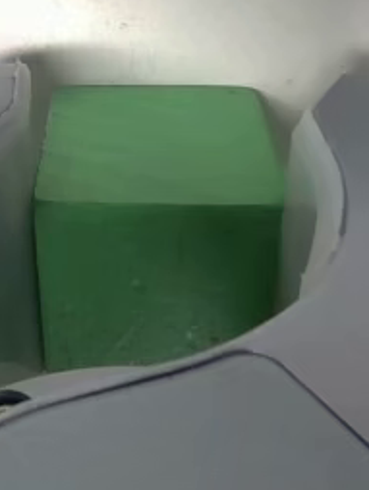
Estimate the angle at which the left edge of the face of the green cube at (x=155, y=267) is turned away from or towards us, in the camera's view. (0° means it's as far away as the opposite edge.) 0 degrees
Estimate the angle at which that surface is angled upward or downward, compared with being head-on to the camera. downward by 34 degrees
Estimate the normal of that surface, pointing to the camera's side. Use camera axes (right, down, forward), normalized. (0.04, 0.53, -0.85)
